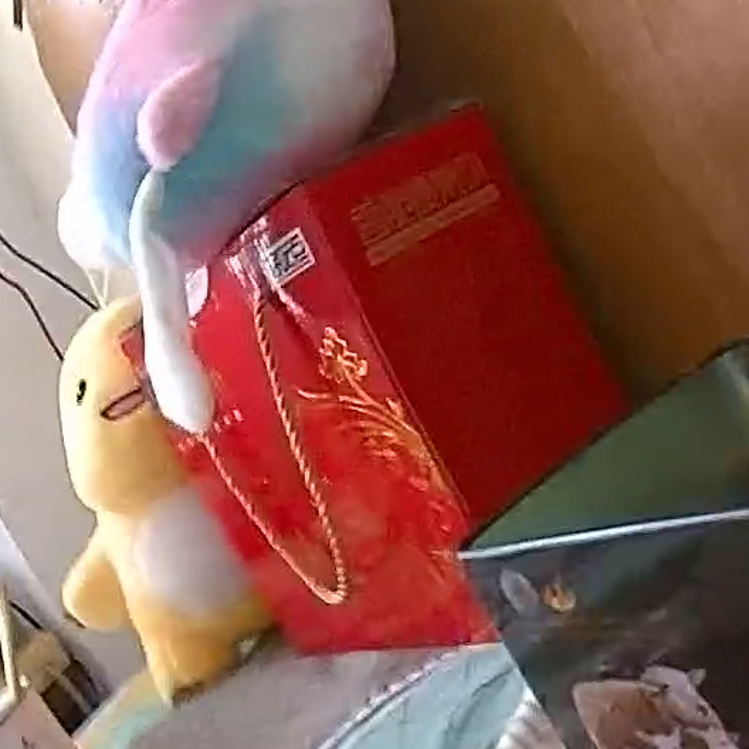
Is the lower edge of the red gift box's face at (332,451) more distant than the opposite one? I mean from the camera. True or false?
true

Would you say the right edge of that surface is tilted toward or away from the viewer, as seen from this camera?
toward

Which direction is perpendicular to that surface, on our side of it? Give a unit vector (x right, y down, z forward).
(-0.69, 0.44, -0.58)

